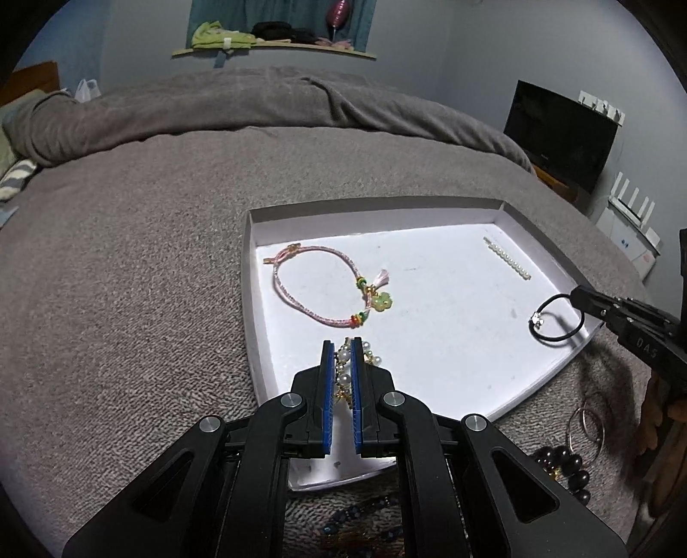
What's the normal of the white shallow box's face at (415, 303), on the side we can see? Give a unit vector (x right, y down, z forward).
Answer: [0.11, -0.70, -0.70]
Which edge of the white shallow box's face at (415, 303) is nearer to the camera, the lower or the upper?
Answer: Lower
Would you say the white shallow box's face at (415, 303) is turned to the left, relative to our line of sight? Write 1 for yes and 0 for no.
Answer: 0
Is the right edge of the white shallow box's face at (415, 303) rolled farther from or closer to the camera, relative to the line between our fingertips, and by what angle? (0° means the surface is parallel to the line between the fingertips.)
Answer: 5° farther
